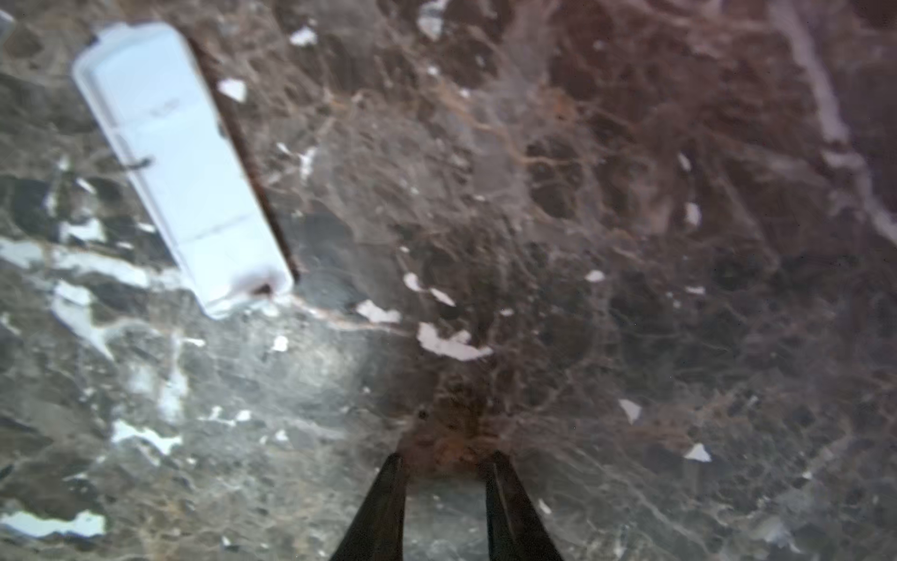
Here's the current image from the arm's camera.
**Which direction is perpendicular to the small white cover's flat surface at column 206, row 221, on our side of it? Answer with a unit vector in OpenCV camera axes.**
[0.07, 0.26, -0.96]

